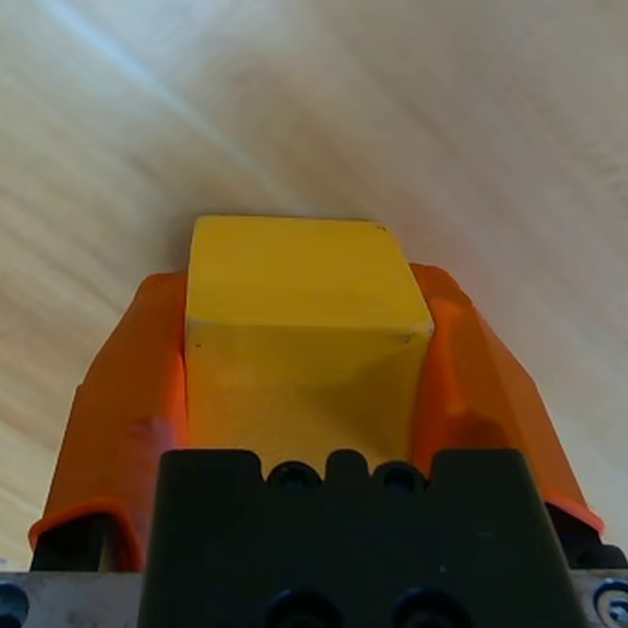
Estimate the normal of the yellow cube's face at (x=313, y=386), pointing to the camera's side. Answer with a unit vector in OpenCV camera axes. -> x=0.08, y=0.56, z=-0.83
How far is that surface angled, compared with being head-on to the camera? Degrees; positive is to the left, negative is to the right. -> -6
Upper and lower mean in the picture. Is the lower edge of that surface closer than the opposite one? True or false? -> false
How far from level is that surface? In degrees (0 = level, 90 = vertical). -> 3 degrees
